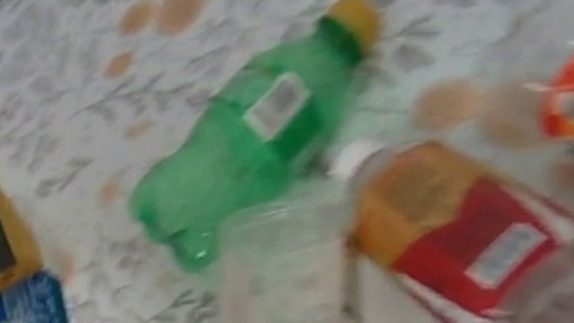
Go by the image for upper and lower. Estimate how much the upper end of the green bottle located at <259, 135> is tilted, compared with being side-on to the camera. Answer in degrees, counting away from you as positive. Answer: 27
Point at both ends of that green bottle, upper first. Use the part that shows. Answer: <380, 14> and <154, 240>
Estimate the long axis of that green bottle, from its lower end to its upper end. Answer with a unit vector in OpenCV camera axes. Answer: x=0.64, y=-0.62, z=0.45
